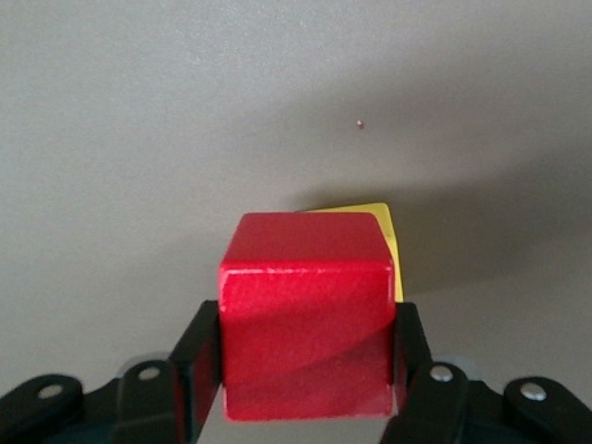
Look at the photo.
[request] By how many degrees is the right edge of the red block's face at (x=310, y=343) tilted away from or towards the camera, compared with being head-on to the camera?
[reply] 0 deg
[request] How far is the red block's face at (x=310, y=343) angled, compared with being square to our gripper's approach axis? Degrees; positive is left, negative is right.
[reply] -3
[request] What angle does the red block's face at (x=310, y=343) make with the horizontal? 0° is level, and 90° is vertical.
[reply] 4 deg
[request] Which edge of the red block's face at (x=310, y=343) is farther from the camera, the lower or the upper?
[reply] the lower edge
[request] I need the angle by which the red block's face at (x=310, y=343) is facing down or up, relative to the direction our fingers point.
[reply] down by 2 deg
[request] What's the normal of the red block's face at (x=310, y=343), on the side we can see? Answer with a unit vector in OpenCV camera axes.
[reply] [-0.04, 0.28, -0.96]
